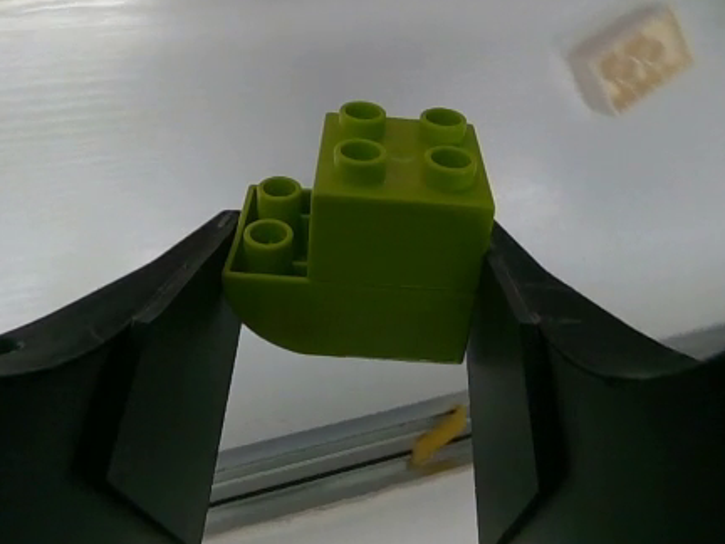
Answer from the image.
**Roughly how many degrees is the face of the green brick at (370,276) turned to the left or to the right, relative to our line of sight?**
0°

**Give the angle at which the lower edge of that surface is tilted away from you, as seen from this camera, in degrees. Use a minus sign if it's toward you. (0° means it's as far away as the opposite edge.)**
40

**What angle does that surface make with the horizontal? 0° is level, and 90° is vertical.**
21°

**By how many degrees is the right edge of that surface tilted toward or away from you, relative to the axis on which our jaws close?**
1° away

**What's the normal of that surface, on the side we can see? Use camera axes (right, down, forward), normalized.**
[-0.01, 0.64, -0.77]

